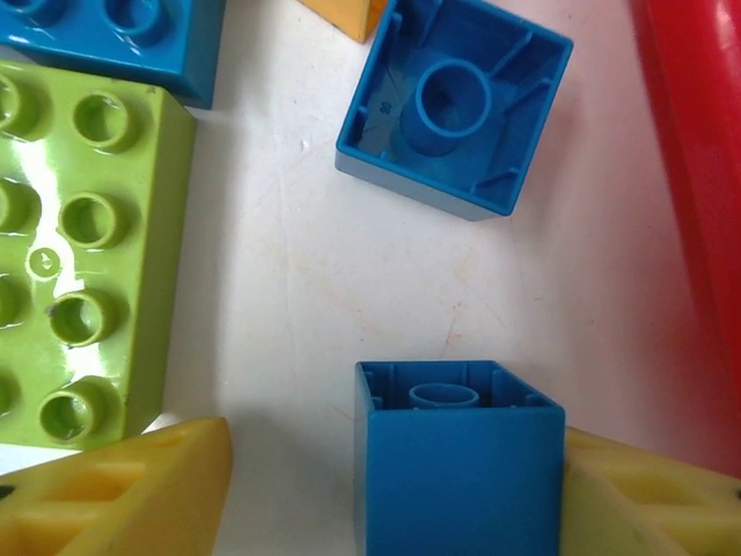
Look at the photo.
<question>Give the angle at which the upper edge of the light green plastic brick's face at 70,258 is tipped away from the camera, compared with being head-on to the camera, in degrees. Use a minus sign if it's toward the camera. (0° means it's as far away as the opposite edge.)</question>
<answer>-1</answer>
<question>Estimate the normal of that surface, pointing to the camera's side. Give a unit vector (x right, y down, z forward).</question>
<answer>(0.12, 0.05, -0.99)</answer>
